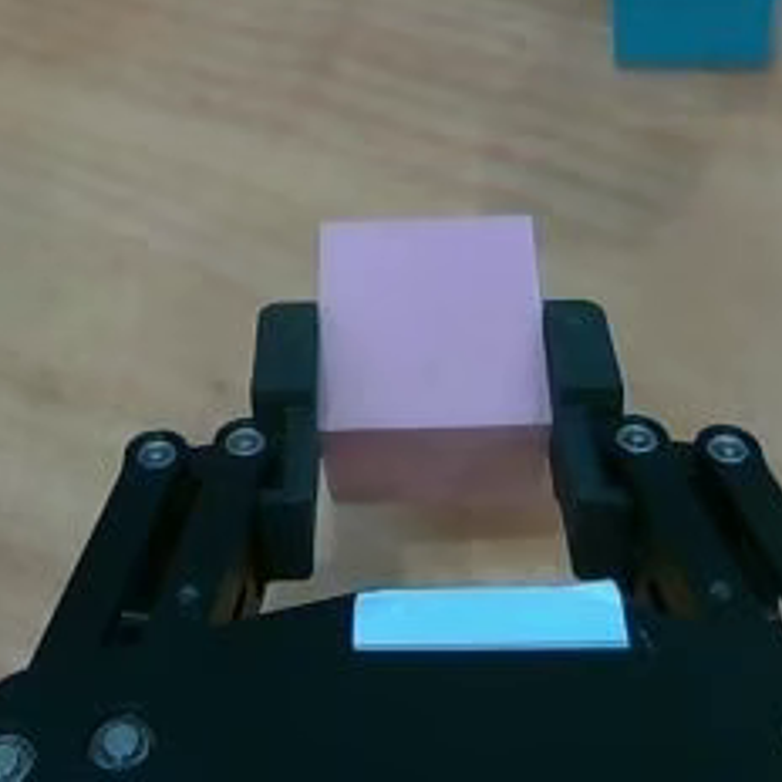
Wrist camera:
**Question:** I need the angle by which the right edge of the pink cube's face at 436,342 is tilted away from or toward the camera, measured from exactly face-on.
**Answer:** 0°

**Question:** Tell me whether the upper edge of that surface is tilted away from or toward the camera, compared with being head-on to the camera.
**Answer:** away

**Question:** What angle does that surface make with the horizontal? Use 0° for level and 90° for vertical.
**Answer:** 7°

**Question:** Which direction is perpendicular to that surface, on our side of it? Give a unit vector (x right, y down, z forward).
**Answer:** x=-0.03, y=-0.38, z=-0.92

